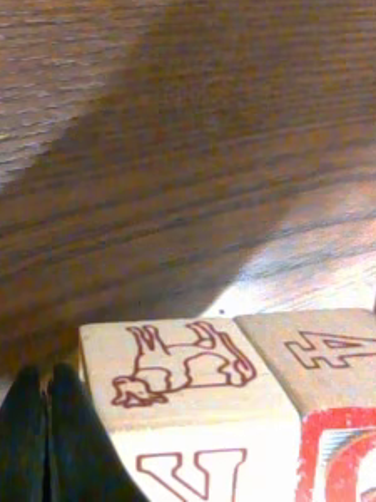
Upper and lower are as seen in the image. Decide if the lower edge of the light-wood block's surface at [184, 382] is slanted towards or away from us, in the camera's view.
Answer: towards us
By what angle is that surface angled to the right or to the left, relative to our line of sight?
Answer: 6° to the right
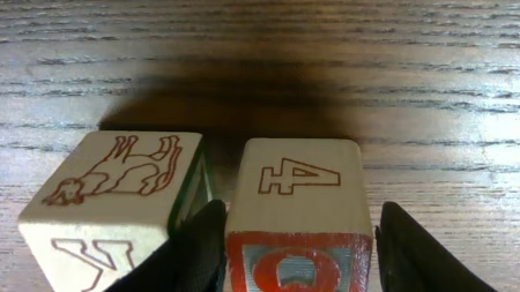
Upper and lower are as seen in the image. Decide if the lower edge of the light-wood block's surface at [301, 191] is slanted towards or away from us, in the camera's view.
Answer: towards us
